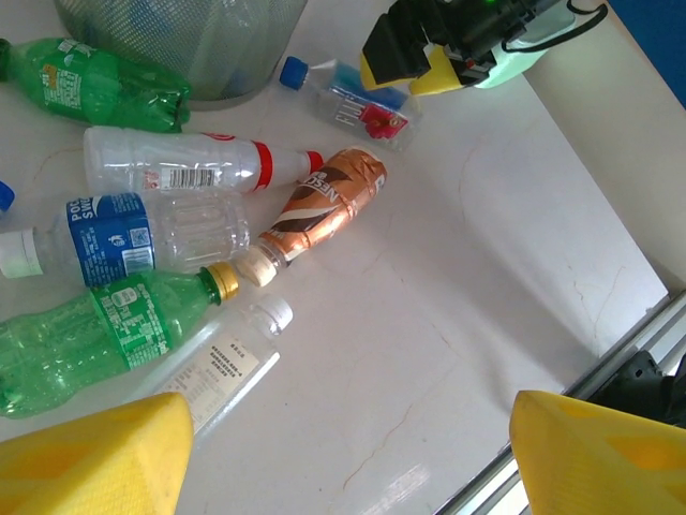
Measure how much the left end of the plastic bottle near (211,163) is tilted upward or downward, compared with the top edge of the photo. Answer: Upward by 2°.
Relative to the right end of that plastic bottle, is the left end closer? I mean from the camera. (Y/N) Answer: Y
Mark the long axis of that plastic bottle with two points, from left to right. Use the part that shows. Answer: (84,159) and (322,167)
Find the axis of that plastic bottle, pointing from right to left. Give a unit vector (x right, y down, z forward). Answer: x=-0.78, y=0.10, z=-0.62
